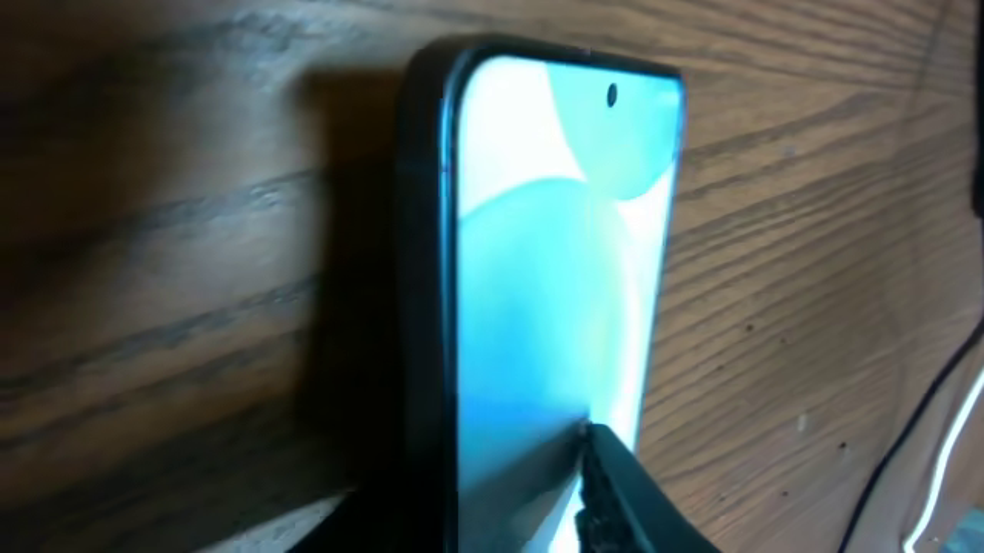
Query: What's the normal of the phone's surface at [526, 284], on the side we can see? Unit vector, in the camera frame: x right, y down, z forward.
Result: (0.67, 0.20, -0.72)
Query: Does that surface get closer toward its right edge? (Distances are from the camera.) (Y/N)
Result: N
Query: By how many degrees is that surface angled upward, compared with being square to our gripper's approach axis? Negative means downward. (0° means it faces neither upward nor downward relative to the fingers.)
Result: 11
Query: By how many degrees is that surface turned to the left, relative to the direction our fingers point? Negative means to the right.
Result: -43
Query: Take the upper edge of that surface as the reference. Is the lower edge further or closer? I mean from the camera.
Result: further
